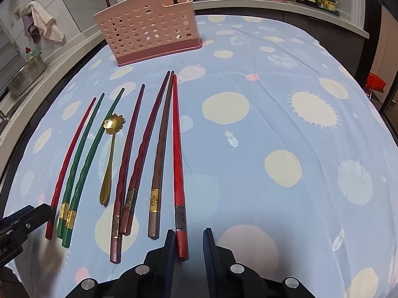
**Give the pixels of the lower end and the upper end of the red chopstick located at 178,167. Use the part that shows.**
183,260 and 174,74

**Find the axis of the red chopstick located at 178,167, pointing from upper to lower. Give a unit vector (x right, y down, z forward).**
(0.10, 0.77, -0.63)

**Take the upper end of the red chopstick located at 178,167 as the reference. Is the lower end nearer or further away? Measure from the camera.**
Nearer.

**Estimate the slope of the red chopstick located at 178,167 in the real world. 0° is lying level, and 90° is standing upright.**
1 degree.

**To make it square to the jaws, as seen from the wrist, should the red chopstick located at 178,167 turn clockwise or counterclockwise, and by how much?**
Turn it CW by 6 degrees.

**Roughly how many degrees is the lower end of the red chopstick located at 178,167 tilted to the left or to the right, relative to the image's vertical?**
Right by 3 degrees.

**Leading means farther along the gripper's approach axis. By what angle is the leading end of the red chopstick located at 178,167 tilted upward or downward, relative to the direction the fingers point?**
Up by 50 degrees.

